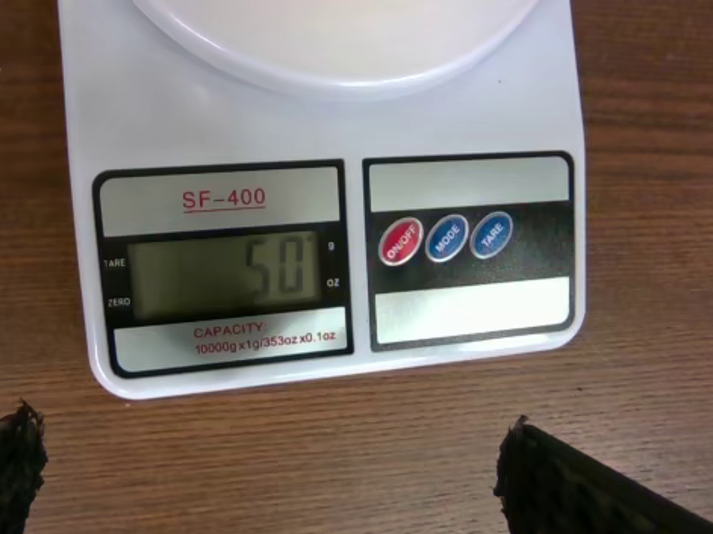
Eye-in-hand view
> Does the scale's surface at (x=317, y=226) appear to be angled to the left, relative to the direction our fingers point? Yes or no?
no
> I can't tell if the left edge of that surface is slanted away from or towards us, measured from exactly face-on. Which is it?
towards
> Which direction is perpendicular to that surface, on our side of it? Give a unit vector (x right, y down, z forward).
(0.31, 0.05, -0.95)
